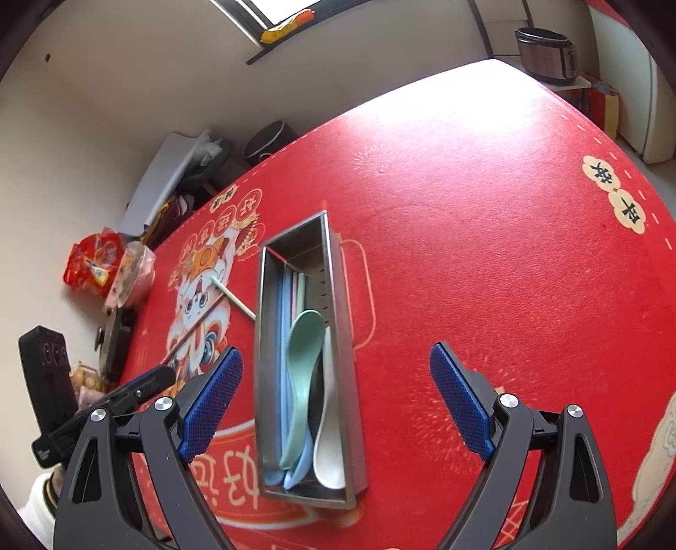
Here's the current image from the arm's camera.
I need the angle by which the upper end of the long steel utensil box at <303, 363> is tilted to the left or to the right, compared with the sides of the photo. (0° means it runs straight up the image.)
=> To the left by 3°.
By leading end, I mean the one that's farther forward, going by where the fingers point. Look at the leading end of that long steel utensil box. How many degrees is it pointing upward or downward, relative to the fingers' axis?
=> Upward by 39°.
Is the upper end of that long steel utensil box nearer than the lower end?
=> No.
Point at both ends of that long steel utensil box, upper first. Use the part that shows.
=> <298, 210> and <316, 512>
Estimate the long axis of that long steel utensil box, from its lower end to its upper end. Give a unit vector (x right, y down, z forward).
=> (-0.11, -0.79, 0.61)
